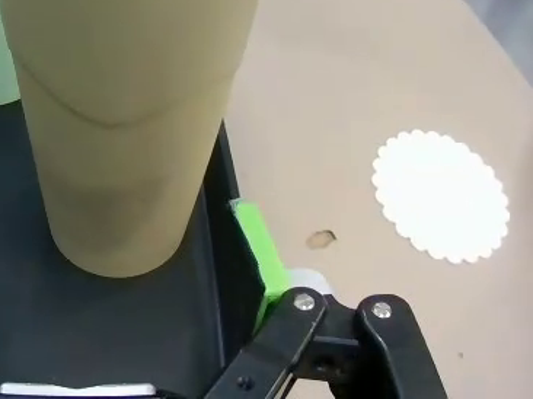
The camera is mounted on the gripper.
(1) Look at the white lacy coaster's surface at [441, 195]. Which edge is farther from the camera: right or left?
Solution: right
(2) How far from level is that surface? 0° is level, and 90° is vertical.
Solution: 0°
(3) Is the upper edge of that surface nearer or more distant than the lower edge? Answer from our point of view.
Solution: more distant
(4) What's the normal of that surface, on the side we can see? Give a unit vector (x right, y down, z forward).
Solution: [0.23, -0.60, -0.77]
